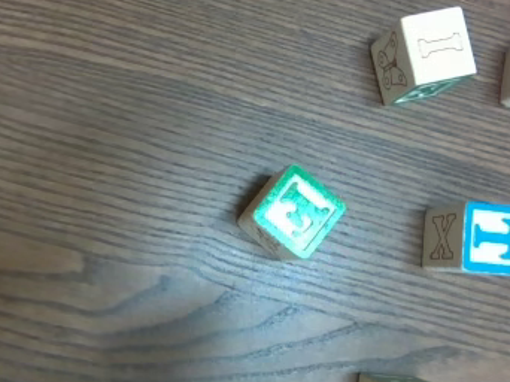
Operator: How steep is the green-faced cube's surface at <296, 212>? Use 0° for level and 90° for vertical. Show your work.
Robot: Normal (right, down, forward): (0.20, -0.20, -0.96)
Up: (0.23, -0.17, -0.96)
Result: 3°
